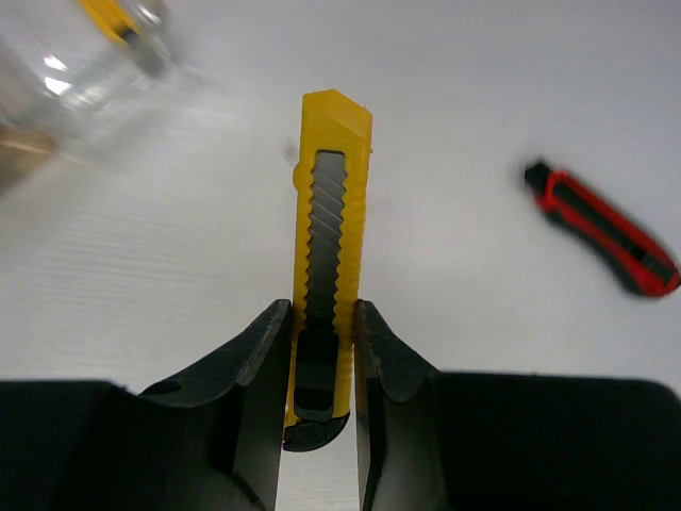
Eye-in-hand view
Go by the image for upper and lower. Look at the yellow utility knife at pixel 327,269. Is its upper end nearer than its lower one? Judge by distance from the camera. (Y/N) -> Y
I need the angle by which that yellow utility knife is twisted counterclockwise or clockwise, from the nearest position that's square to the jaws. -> 4 degrees CW
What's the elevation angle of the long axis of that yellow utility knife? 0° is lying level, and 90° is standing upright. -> 5 degrees
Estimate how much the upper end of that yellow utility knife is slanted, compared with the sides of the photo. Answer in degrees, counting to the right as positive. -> 3
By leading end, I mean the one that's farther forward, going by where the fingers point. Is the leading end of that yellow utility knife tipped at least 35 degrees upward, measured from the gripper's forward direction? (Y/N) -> Y
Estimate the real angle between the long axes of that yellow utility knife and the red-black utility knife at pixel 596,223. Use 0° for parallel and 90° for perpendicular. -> 55 degrees
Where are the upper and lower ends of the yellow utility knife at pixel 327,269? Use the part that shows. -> 338,90 and 316,452
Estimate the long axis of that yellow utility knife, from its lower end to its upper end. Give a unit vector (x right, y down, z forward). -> [0.07, -0.98, -0.19]
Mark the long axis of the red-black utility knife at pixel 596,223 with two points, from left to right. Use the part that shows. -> 528,166 and 674,289
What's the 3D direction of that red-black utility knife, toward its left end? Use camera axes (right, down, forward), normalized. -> [-0.78, -0.62, -0.05]
